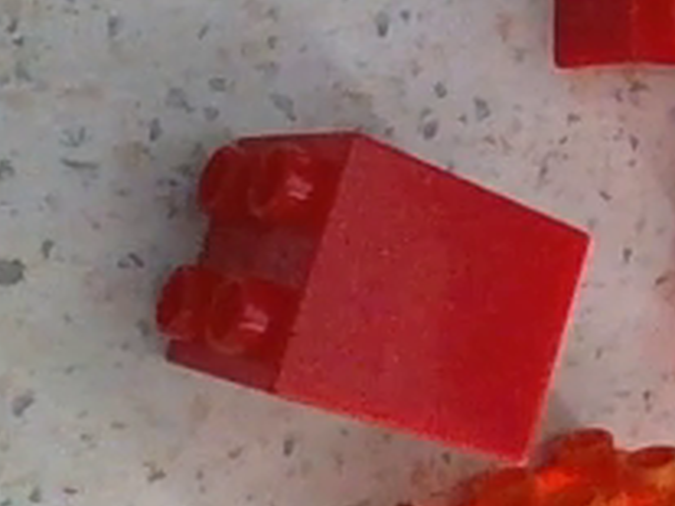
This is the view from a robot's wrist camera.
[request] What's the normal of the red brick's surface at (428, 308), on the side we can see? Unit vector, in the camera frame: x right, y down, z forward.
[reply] (0.46, 0.05, -0.89)
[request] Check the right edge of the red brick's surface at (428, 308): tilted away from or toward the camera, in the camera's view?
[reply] Away from the camera
